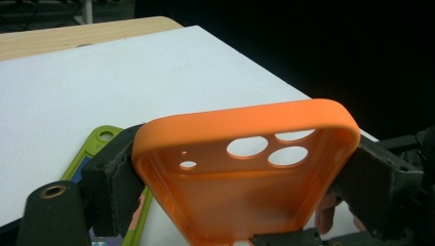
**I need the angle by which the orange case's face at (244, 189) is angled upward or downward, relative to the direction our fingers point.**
26° down

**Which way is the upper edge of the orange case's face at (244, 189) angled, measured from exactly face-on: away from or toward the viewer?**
toward

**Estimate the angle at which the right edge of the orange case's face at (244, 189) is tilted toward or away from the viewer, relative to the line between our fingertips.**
2° away

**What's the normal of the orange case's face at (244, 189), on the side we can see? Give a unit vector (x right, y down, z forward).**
(0.03, 0.68, -0.73)

